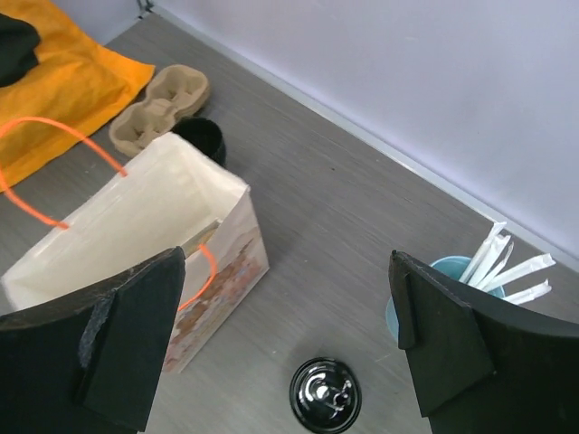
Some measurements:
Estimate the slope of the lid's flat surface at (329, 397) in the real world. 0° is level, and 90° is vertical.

10 degrees

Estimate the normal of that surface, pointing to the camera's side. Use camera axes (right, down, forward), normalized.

x=-0.07, y=-0.27, z=-0.96

